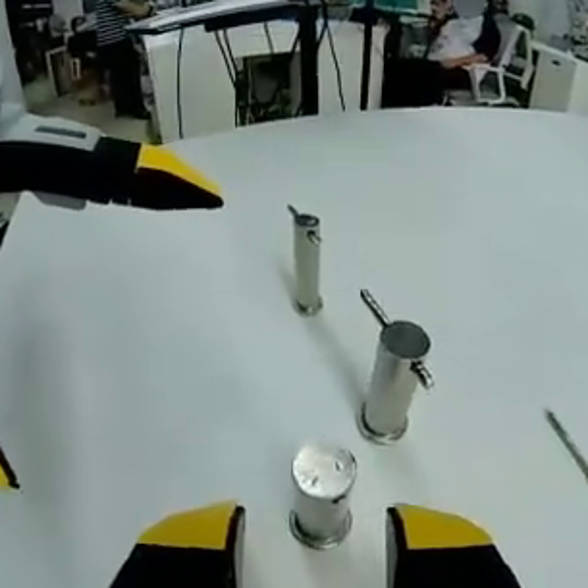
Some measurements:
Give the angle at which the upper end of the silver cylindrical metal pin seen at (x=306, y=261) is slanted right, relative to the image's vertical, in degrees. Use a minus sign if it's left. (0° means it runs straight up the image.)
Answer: 0
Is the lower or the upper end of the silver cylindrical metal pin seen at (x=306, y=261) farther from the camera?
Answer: Lower
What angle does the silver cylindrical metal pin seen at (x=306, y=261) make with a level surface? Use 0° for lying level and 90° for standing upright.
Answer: 90 degrees
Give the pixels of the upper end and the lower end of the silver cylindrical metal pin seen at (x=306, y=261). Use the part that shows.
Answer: (x=306, y=206) and (x=307, y=315)
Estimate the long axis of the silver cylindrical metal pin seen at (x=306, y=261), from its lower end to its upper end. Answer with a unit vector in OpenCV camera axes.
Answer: [-0.02, -0.73, -0.68]
